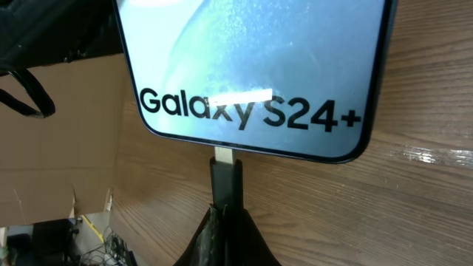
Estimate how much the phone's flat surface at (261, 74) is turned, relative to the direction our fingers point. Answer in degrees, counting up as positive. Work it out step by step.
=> Normal (right, down, forward): x=-0.29, y=0.38, z=-0.88
Fingers: x=0.00, y=-0.42, z=0.91
Result: 1
